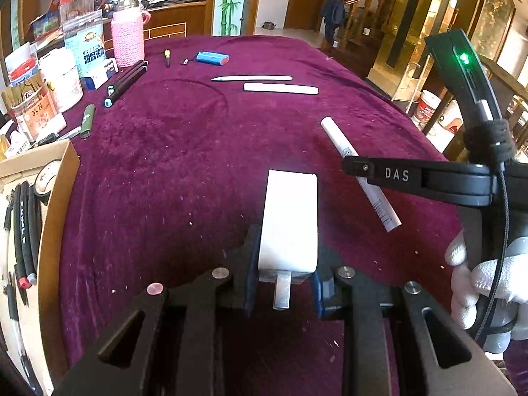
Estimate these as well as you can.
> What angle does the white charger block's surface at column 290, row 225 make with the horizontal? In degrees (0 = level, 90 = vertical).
9°
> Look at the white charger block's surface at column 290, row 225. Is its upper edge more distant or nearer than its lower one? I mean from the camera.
more distant
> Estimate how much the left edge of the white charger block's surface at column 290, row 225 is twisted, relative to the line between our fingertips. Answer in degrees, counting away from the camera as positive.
-2
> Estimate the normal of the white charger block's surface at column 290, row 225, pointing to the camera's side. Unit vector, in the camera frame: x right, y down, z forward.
x=-0.02, y=-0.47, z=-0.88
